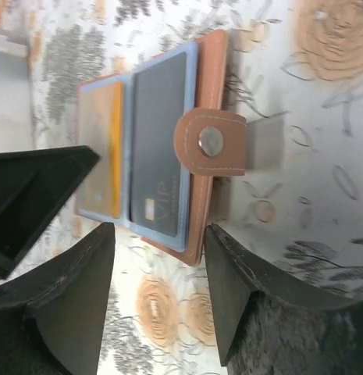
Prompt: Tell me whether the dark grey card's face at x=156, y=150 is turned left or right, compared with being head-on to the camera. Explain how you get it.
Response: Normal (right, down, forward): [-0.76, 0.00, -0.65]
Result: left

